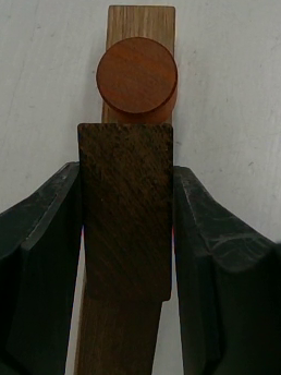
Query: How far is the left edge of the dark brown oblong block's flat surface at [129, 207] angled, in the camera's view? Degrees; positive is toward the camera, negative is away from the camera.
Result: -6
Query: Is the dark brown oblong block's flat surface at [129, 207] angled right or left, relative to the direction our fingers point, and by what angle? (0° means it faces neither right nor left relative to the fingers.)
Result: 4° left
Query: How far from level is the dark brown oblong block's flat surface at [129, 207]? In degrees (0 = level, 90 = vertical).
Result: 23°
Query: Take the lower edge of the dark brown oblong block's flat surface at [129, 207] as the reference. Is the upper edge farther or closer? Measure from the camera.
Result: Closer
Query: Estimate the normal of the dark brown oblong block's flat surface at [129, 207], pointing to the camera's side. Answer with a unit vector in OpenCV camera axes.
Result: x=-0.08, y=0.37, z=-0.93
